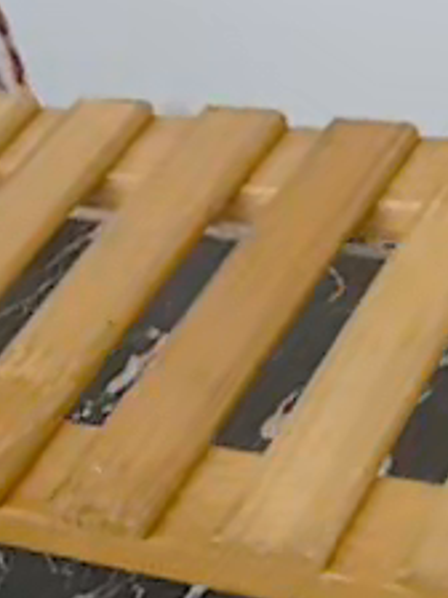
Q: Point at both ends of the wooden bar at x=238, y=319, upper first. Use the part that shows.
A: x=386, y=110 and x=84, y=538
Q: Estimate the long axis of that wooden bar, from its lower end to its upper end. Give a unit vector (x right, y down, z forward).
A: x=0.49, y=-0.65, z=0.58
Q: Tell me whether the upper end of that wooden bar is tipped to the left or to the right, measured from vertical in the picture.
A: right
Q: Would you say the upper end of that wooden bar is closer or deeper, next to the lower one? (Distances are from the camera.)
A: deeper
